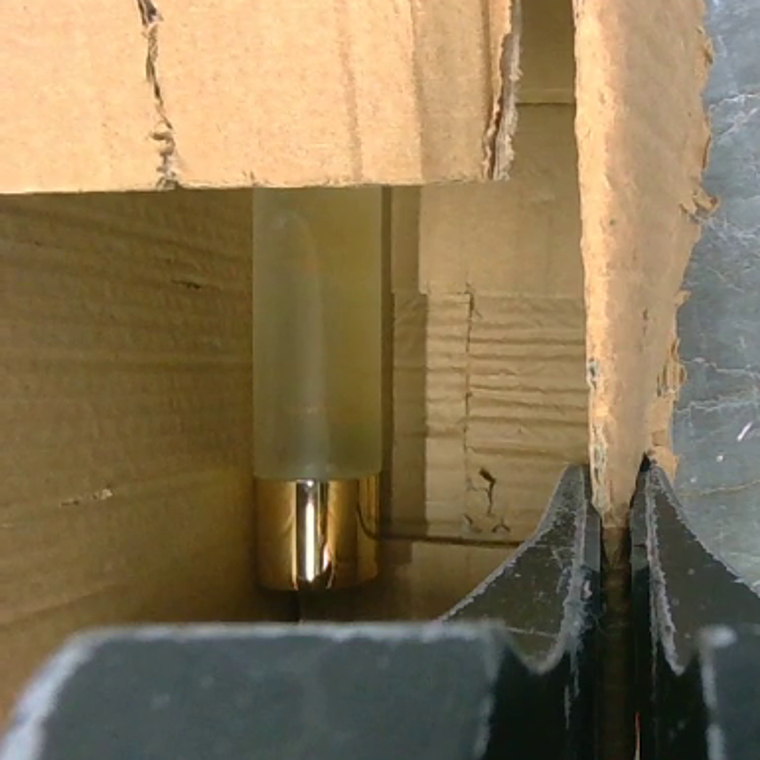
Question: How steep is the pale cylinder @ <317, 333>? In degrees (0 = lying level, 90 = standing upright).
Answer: 4°.

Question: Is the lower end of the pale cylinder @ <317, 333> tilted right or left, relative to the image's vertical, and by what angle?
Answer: 0°.

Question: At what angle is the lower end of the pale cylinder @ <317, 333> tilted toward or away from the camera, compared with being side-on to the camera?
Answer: Away by 1°.

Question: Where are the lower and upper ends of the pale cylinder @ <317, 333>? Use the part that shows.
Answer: <319, 479> and <317, 182>

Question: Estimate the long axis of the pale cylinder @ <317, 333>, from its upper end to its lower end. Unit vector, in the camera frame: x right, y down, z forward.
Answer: x=0.00, y=1.00, z=0.08

